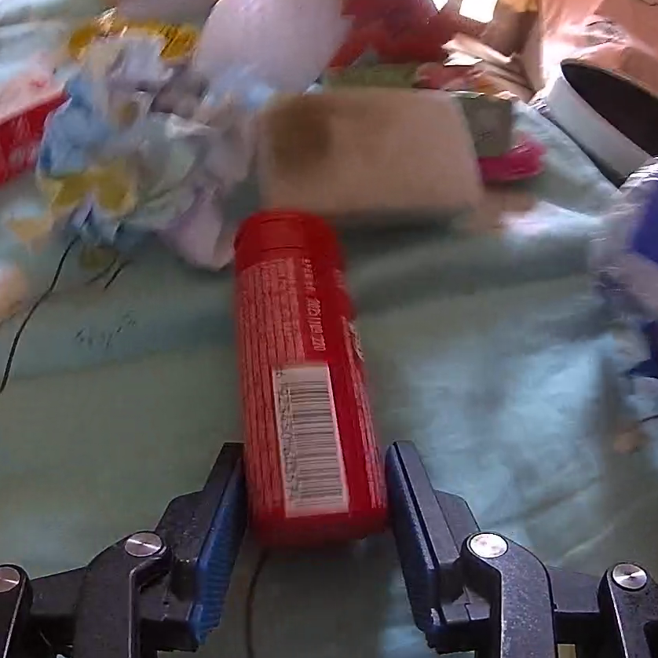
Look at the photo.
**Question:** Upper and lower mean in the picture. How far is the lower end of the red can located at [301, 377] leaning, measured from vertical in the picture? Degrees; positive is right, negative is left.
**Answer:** 7

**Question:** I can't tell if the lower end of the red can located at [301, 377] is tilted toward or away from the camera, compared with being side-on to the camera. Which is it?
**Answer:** Toward

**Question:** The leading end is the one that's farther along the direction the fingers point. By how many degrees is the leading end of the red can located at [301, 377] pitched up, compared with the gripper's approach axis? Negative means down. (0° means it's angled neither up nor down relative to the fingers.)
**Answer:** 41

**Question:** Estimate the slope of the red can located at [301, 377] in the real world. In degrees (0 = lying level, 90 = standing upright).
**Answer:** 0 degrees

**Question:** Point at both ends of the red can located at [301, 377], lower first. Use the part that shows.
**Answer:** [322, 543] and [281, 209]

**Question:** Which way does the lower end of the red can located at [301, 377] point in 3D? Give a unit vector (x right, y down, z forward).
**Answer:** x=0.14, y=0.82, z=-0.55

